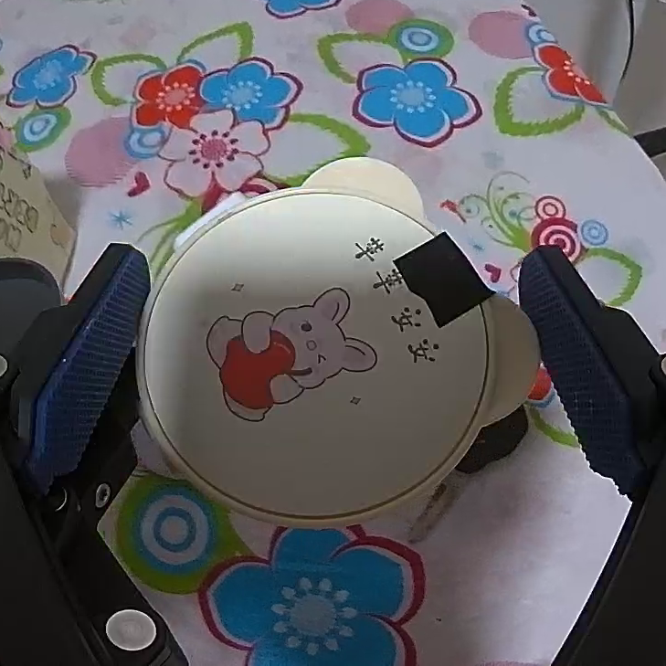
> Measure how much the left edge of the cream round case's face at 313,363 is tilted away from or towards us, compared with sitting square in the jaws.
5° away from us
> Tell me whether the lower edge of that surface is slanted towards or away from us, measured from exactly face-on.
towards us
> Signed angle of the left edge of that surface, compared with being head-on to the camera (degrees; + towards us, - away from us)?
-6
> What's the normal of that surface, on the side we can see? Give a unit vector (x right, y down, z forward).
[-0.08, -0.22, -0.97]
